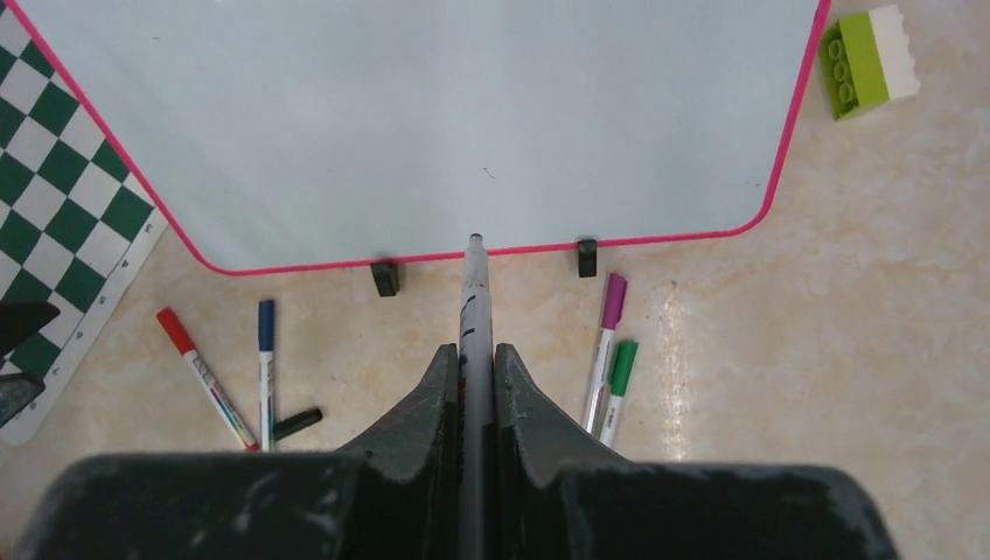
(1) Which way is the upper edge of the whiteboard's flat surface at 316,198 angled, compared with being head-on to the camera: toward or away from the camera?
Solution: toward
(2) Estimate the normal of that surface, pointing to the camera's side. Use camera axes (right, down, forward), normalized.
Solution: x=-0.06, y=0.70, z=-0.71
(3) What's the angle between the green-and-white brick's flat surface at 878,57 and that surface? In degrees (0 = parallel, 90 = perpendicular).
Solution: 45°
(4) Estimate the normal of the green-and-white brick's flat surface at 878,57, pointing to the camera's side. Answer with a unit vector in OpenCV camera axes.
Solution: x=-0.09, y=-0.01, z=-1.00
